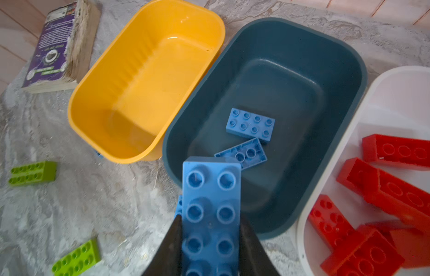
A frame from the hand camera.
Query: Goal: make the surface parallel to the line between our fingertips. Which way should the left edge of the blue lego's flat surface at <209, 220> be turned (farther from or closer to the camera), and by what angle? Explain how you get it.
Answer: Normal (right, down, forward): x=-0.03, y=-0.07, z=-1.00
Line between the fingertips: x=1.00, y=0.00, z=0.04
Result: Turn it closer to the camera by 4 deg
